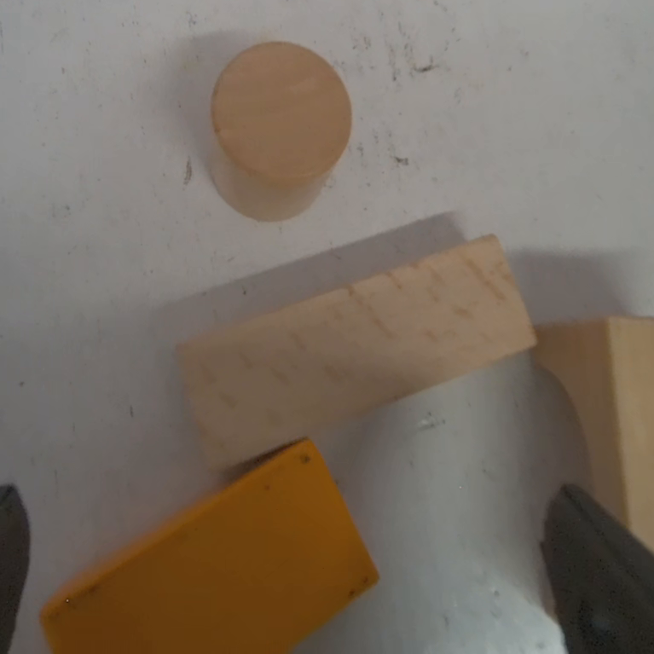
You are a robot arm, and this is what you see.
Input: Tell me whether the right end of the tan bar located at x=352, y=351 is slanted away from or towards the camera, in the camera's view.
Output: Away from the camera.
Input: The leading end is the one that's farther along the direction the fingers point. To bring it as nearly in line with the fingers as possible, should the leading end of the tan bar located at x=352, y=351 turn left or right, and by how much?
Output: Turn it left by 73°.
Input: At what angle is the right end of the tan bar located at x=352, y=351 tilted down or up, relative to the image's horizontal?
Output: Up by 22°.
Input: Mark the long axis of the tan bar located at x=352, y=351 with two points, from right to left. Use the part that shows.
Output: x=519, y=285 and x=190, y=416
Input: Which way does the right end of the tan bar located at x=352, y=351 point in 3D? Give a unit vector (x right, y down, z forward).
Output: x=0.92, y=-0.34, z=0.21
